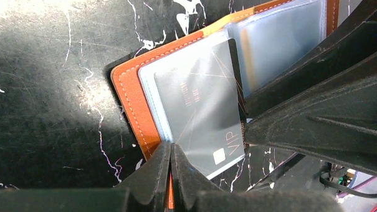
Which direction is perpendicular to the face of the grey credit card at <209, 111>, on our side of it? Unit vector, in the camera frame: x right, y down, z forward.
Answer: (0.51, 0.25, -0.82)
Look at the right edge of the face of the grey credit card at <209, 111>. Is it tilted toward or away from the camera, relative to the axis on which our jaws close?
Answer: away
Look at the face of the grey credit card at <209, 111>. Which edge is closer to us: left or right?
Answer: left
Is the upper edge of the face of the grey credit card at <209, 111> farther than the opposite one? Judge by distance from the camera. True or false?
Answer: false
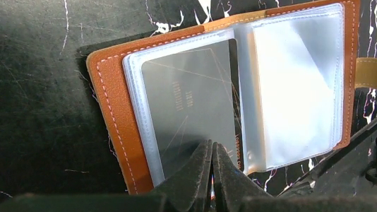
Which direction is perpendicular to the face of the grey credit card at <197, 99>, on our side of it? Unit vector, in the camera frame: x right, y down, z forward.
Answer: (0.50, 0.24, -0.83)
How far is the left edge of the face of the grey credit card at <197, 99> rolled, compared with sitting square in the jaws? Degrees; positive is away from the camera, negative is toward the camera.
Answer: -35
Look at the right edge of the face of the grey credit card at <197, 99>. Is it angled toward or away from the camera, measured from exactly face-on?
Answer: away
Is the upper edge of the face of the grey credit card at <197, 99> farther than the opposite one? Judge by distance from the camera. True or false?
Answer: false
